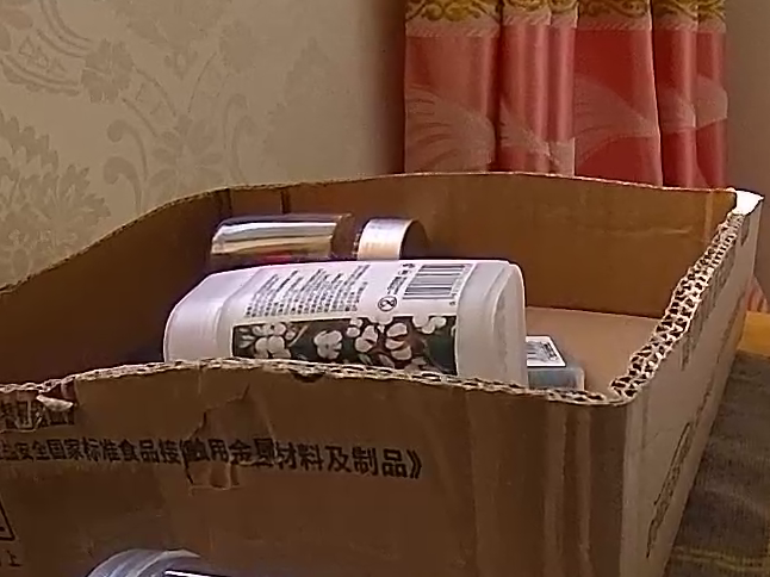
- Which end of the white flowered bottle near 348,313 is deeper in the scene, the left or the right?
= the left end
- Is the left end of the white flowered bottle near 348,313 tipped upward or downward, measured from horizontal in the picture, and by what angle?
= upward by 1 degree
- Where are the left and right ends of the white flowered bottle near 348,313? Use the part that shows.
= 165,317 and 532,322
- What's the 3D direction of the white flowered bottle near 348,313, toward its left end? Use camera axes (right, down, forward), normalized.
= (-0.94, -0.04, 0.34)
